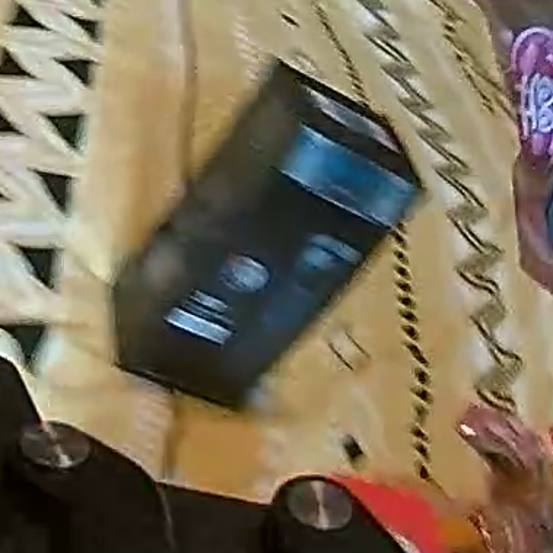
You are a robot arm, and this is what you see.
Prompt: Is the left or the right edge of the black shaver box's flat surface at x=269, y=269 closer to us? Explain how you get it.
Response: Normal (right, down, forward): x=0.25, y=0.66, z=-0.70
Result: left

